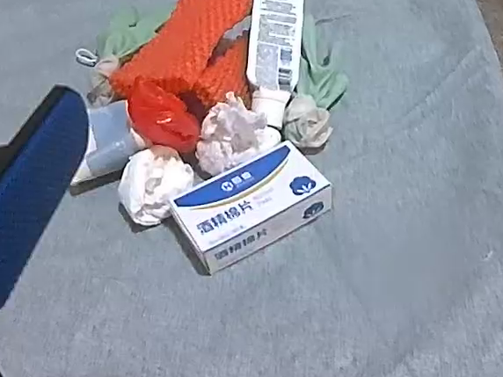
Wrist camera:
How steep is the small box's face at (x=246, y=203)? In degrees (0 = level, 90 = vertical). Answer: 1°
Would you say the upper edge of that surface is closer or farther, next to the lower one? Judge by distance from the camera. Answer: farther
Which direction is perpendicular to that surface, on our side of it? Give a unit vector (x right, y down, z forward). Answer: [-0.11, -0.59, -0.80]
